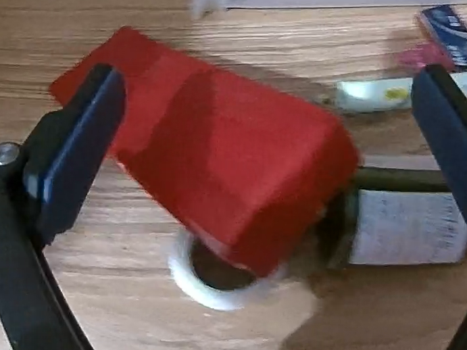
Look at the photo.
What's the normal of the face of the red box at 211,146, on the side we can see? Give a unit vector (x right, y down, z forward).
[-0.24, -0.53, -0.82]
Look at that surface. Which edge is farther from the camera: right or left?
left
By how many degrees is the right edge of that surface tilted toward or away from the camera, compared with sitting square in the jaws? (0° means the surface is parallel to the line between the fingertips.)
toward by 12 degrees
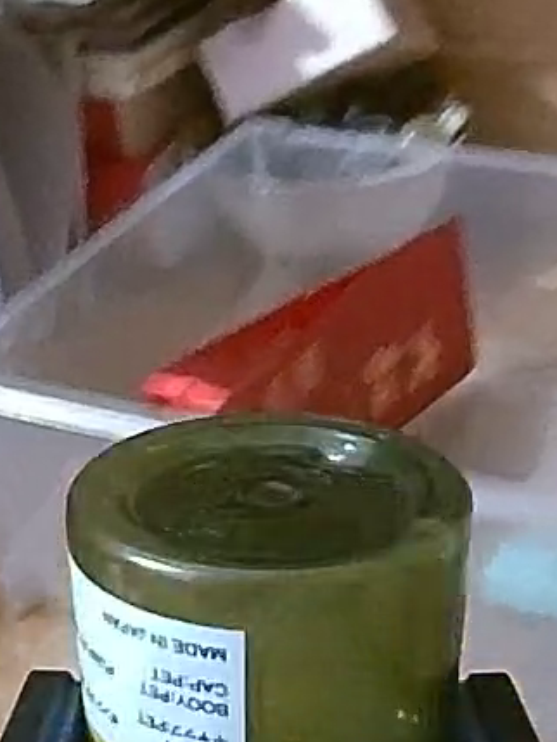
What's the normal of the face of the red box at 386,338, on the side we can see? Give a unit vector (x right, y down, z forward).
[0.77, 0.12, -0.63]
